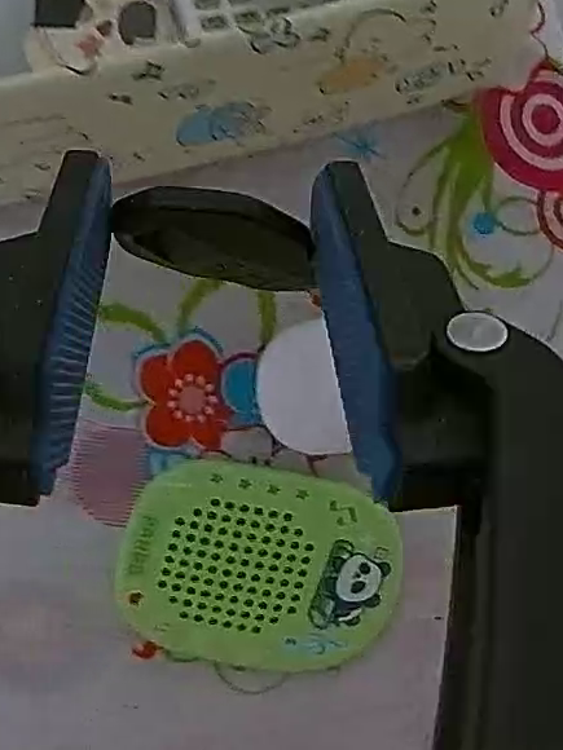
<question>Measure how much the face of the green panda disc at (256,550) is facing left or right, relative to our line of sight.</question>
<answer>Right by 1 degree</answer>
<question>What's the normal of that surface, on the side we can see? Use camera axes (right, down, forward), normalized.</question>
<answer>(0.05, -0.03, -1.00)</answer>
